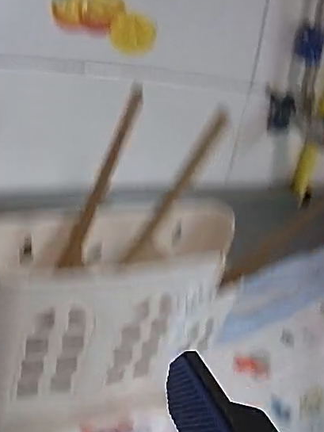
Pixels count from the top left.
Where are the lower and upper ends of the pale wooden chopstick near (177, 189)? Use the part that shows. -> (123, 265) and (227, 111)
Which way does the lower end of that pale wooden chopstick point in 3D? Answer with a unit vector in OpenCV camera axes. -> [-0.55, 0.78, 0.28]
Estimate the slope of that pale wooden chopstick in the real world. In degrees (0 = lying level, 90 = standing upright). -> 70 degrees.
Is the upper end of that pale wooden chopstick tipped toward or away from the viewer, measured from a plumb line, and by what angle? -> Away by 7 degrees.
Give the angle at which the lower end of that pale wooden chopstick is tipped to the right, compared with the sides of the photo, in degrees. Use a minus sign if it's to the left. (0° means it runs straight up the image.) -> -34
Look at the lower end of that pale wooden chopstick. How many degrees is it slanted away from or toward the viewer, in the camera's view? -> Away by 13 degrees.
